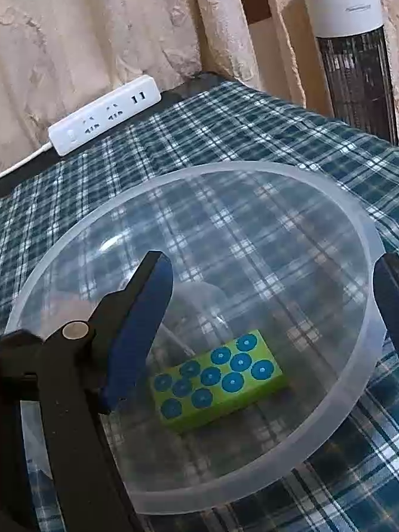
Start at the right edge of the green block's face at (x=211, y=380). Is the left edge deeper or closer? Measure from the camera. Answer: deeper
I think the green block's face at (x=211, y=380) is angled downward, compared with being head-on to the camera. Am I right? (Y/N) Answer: N
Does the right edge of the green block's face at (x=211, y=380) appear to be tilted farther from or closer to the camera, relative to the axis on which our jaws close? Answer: closer to the camera
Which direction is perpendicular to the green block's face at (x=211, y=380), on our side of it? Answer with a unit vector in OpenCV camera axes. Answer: [-0.37, -0.64, -0.68]
